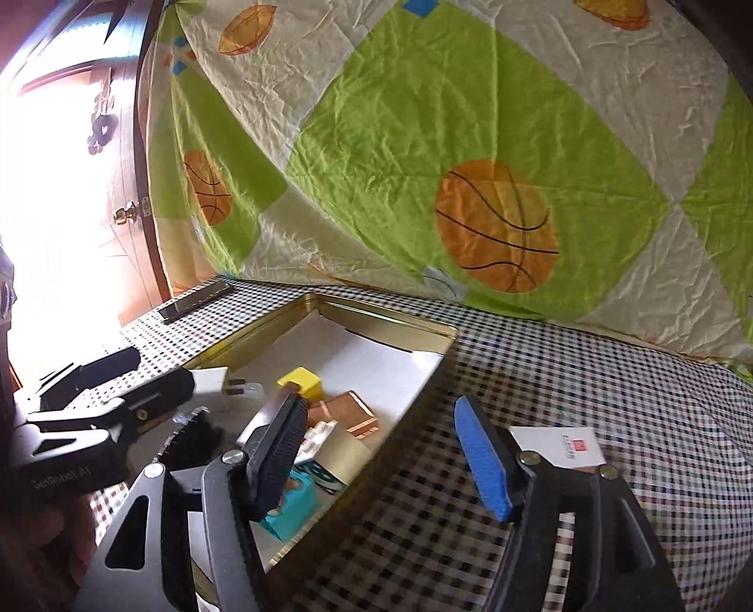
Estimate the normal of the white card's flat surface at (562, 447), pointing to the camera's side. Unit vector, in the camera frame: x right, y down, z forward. x=-0.03, y=-0.90, z=-0.44
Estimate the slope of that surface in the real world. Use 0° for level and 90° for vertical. 1°
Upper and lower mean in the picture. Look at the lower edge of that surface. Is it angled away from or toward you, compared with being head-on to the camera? toward
